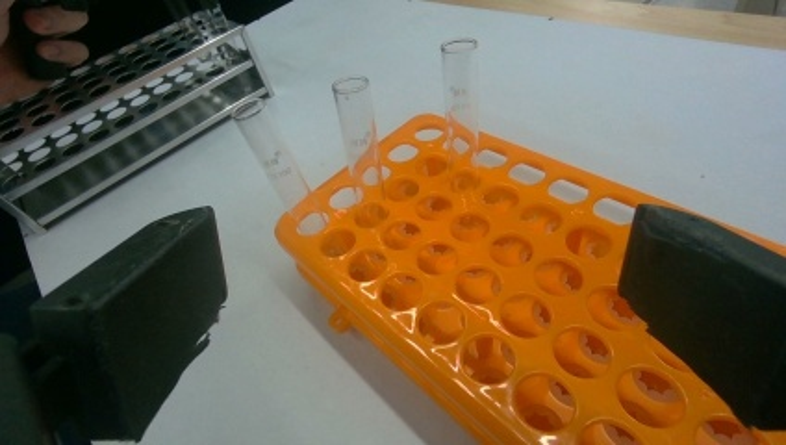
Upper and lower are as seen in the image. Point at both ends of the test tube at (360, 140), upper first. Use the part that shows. (348, 77) and (371, 201)
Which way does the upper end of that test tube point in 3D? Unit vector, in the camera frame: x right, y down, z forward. x=-0.10, y=-0.70, z=-0.71
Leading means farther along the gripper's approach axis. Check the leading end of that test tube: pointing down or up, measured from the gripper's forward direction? down
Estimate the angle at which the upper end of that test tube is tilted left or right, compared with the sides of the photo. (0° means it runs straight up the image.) left by 10°
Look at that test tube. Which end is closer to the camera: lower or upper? upper
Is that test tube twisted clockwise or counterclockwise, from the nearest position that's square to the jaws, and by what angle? counterclockwise by 7°
